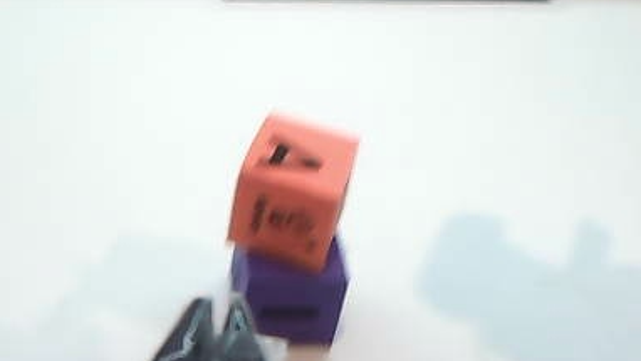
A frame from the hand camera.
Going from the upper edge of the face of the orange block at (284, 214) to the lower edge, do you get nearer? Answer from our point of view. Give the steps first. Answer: Normal (right, down, forward): x=-0.24, y=0.60, z=-0.76
Result: no
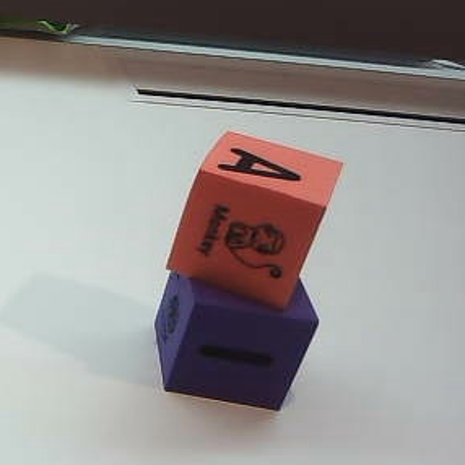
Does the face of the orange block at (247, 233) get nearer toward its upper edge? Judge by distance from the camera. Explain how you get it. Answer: Normal (right, down, forward): x=-0.22, y=0.40, z=-0.89
Result: yes
